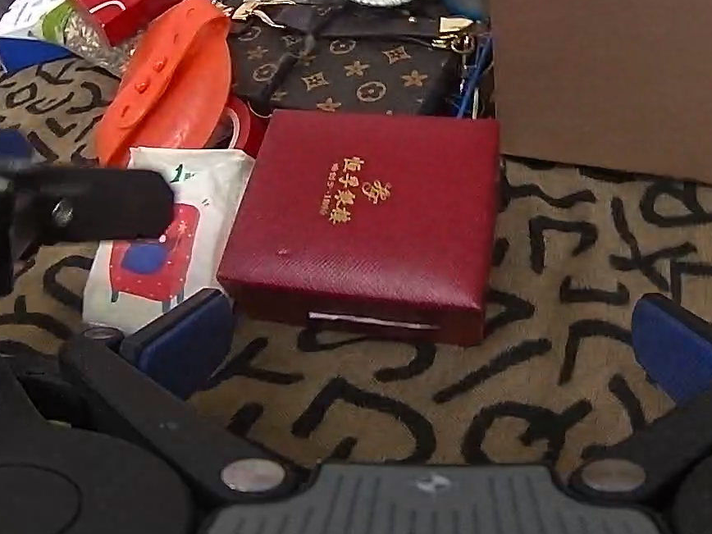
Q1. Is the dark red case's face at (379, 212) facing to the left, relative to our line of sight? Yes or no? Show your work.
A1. Normal (right, down, forward): x=-0.23, y=-0.42, z=-0.88
Result: yes

